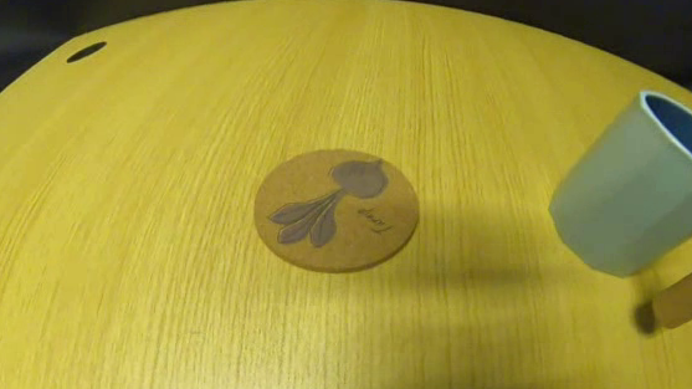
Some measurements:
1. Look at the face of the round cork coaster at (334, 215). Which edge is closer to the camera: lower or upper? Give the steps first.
Normal (right, down, forward): [0.05, -0.65, -0.76]
Result: lower
